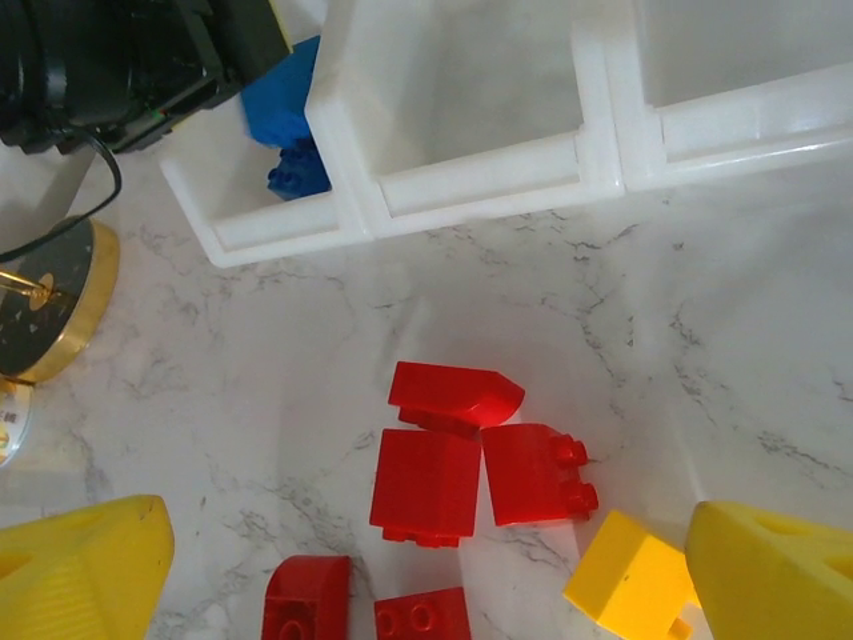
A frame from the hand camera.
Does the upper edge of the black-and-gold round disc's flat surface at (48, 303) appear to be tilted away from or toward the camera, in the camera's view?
away from the camera
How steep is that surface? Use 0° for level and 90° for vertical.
1 degree
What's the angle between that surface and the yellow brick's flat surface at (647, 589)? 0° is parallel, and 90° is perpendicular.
46 degrees
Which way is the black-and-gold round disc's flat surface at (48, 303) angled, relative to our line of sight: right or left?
left
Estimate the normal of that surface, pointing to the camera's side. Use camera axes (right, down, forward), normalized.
x=-0.48, y=-0.34, z=-0.81
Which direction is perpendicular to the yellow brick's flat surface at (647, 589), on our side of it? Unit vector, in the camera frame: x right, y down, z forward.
x=0.16, y=0.07, z=-0.98
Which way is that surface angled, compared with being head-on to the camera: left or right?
right
